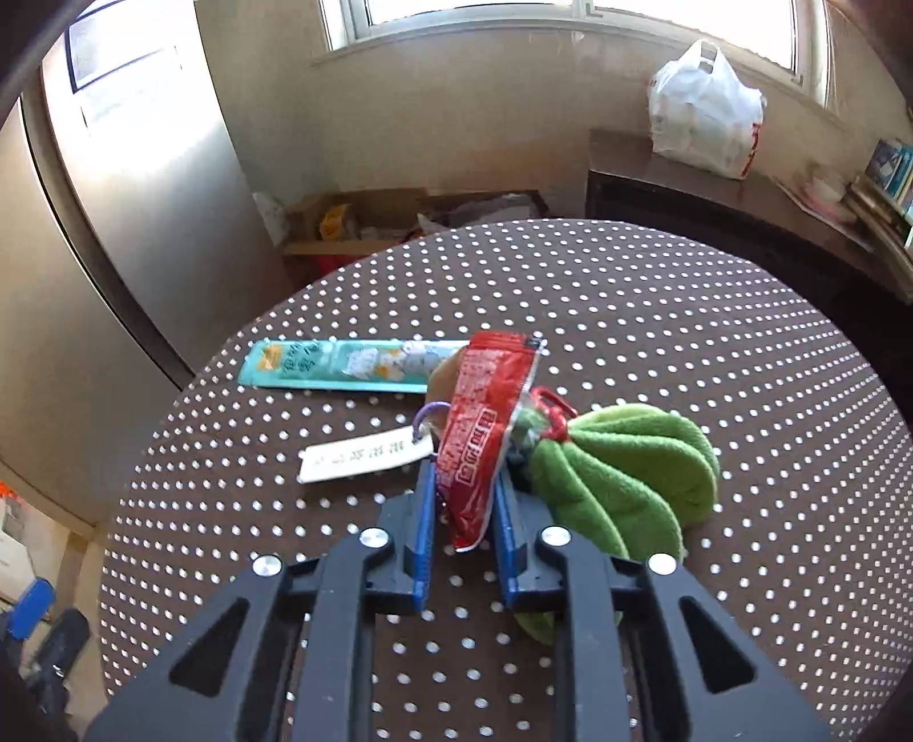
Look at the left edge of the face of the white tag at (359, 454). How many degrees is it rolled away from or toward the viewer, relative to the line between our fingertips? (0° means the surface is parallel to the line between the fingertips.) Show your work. Normal (right, down, forward): x=-0.16, y=-0.79, z=-0.60
Line between the fingertips: x=1.00, y=0.00, z=0.00
Result: away by 9°
